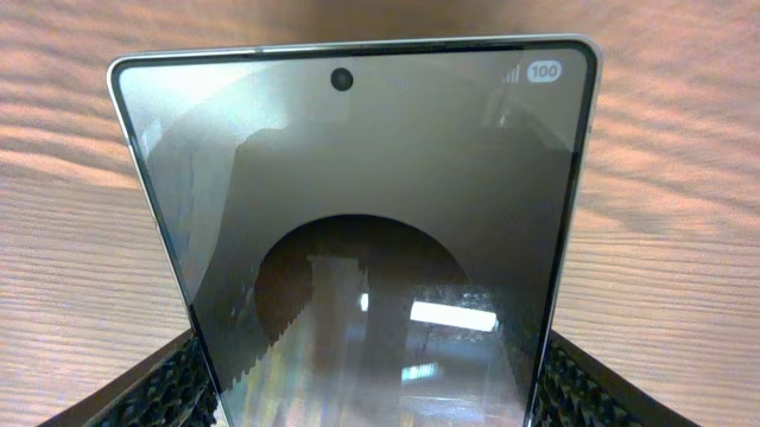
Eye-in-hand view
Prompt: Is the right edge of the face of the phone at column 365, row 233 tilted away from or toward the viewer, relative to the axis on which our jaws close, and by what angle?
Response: 3° toward

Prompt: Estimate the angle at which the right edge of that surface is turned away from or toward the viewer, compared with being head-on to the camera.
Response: 6° toward

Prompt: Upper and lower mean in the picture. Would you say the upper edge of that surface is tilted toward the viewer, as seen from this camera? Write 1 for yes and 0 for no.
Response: 1

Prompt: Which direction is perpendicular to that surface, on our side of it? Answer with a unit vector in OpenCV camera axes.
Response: x=-0.06, y=0.37, z=-0.93

